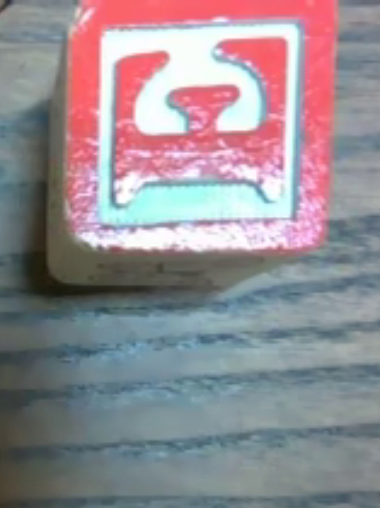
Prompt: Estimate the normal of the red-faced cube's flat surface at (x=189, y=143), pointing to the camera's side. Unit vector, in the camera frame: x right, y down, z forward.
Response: [0.22, -0.16, -0.96]

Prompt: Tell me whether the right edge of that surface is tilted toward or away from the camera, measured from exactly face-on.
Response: Away

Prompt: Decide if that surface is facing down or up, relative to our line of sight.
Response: Up

